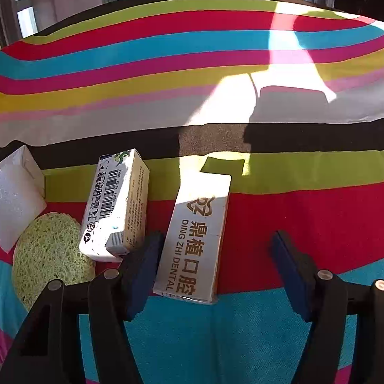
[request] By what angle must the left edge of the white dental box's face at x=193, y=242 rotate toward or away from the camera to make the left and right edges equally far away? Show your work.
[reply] Normal (right, down, forward): [-0.11, -0.54, -0.84]
Result: turn it 7 deg toward the camera
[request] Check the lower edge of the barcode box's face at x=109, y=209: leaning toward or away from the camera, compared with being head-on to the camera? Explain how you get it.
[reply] Normal (right, down, forward): [-0.14, -0.56, -0.82]
Result: toward
